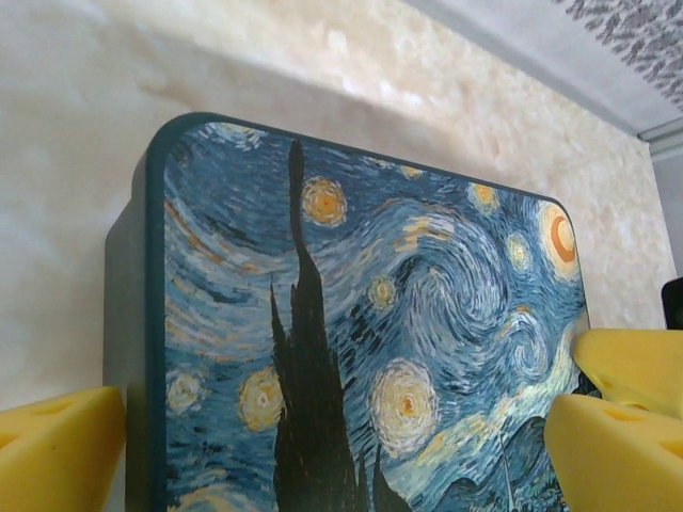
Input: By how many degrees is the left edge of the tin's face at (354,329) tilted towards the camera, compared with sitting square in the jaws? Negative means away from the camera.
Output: 35
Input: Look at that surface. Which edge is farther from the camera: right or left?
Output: Right
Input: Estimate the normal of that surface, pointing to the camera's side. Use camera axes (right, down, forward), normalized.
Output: x=0.58, y=-0.18, z=-0.79
